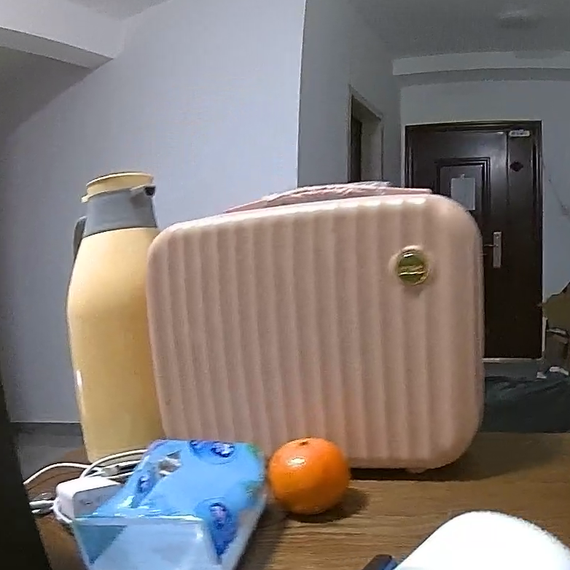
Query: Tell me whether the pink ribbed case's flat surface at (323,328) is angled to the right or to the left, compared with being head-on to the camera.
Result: left
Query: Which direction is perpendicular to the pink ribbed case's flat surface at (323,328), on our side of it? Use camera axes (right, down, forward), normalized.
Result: (-0.38, 0.06, -0.92)
